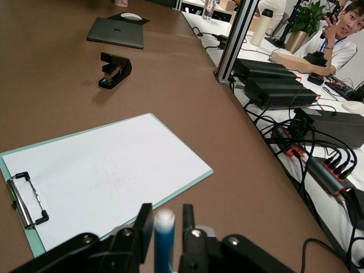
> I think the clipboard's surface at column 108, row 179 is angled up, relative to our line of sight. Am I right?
Yes
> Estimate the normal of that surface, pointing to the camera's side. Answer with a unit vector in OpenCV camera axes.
(0.23, -0.76, -0.61)
